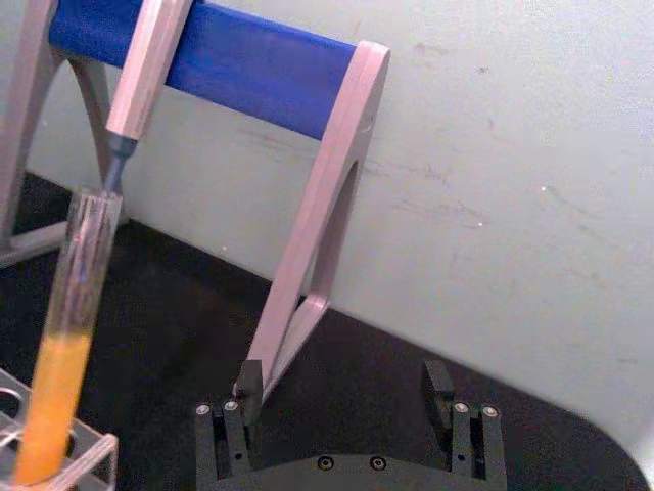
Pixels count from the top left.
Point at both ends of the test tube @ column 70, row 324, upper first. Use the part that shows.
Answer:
column 98, row 189 and column 36, row 484
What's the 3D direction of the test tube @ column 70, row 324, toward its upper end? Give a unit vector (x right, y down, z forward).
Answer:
(0.29, -0.95, -0.14)
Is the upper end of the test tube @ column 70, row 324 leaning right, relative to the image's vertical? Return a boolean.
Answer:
True
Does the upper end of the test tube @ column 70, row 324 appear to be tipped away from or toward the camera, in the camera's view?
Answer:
Toward.
